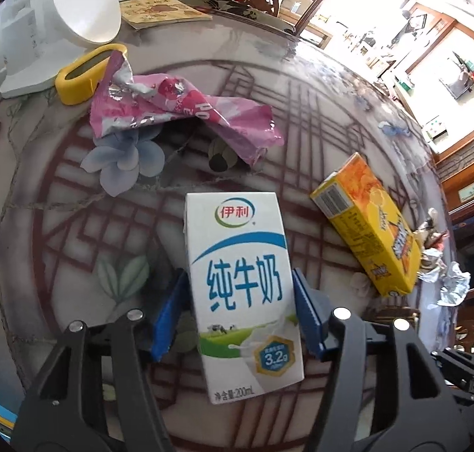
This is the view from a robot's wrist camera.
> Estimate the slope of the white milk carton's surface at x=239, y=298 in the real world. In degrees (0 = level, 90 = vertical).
4 deg
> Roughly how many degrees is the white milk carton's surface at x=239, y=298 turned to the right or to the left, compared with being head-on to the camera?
14 deg right
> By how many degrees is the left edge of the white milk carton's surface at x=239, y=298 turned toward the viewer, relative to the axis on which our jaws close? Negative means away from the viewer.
13
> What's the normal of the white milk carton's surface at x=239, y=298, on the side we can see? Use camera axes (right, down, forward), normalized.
(0.23, -0.26, -0.94)
